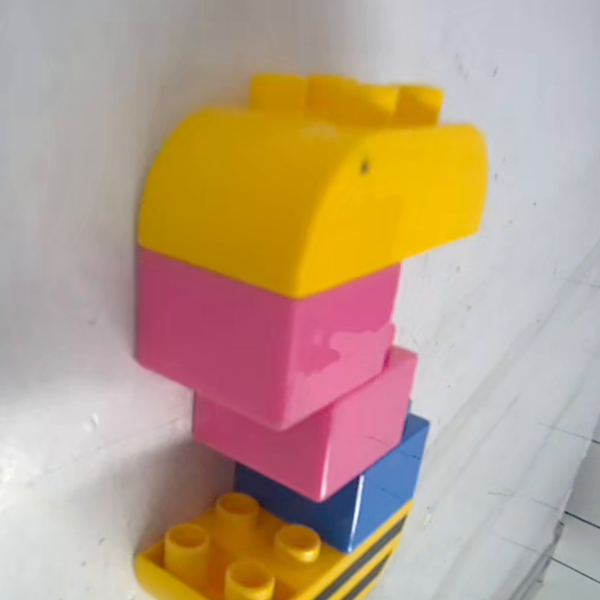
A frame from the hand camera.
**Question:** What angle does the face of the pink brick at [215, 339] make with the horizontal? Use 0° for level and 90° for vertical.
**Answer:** 85°

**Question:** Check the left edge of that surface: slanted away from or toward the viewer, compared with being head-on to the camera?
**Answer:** away

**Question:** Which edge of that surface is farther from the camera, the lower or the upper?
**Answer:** lower

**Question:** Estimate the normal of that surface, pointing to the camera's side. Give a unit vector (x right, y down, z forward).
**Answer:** (-0.47, 0.23, -0.85)

